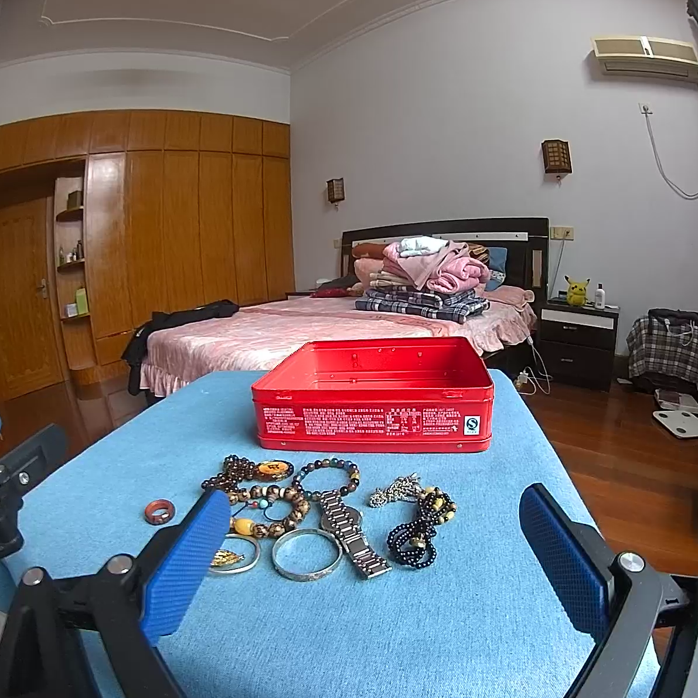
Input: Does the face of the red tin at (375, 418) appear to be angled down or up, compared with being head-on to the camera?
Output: Down
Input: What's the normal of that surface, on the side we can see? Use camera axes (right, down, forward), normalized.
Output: [-0.18, 0.22, -0.96]
